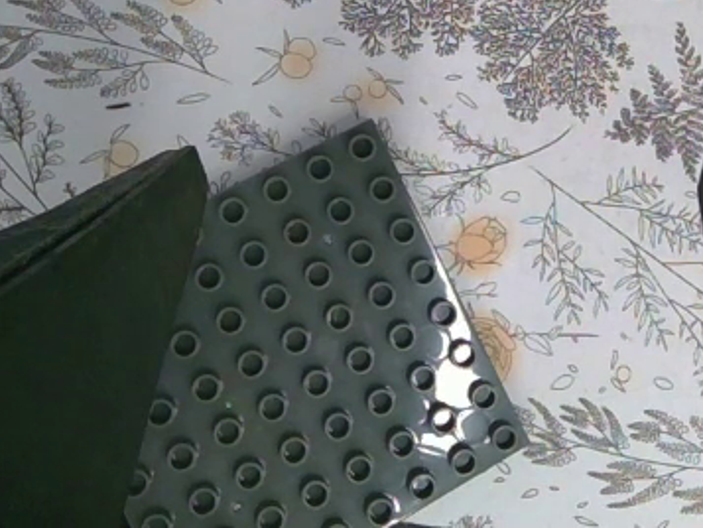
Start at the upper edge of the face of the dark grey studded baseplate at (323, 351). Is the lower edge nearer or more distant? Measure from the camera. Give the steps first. Normal (right, down, forward): (0.07, 0.13, -0.99)
Result: More distant.
